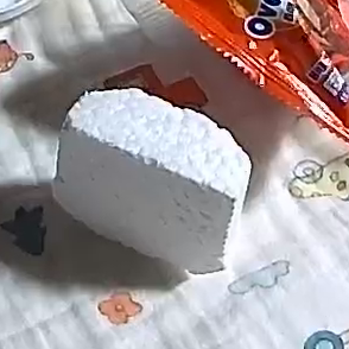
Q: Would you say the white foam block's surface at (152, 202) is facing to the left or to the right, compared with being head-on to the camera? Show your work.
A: Normal (right, down, forward): x=-0.41, y=0.75, z=-0.52
Result: Left.
